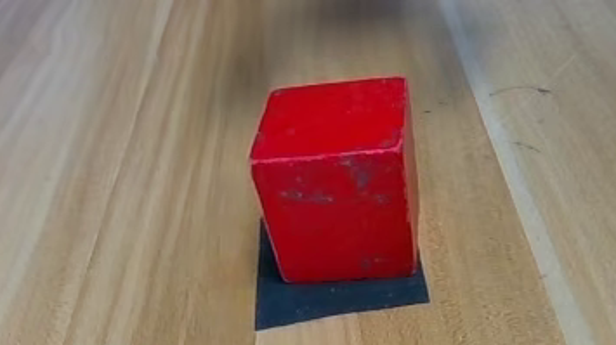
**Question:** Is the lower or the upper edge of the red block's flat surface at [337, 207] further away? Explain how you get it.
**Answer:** Normal (right, down, forward): x=-0.13, y=0.52, z=-0.85
Result: the lower edge

